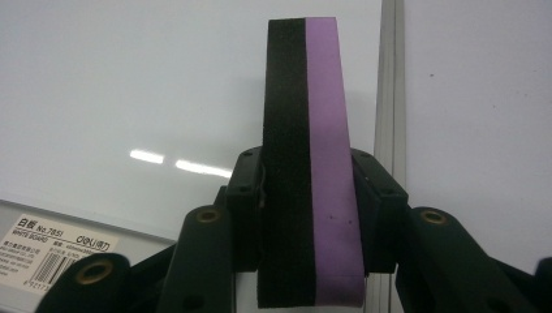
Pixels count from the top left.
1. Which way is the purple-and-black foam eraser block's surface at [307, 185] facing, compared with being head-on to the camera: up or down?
Up.
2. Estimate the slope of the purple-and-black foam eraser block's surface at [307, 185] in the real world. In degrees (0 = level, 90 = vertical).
3°.
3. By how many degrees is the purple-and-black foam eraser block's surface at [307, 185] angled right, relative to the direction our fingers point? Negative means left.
-4
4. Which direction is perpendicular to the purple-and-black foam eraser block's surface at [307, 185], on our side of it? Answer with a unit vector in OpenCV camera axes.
x=-0.04, y=-0.44, z=-0.90
